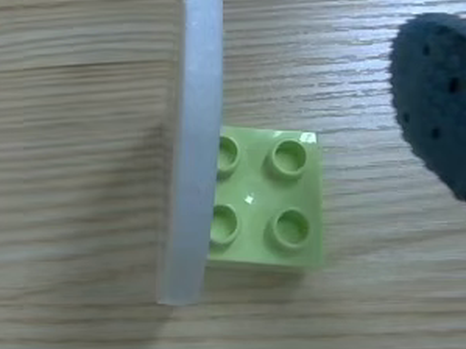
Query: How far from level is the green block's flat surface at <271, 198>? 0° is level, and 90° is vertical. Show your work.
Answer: Normal (right, down, forward): (0.05, -0.18, -0.98)
Up: (0.04, -0.17, -0.98)
Result: 0 degrees
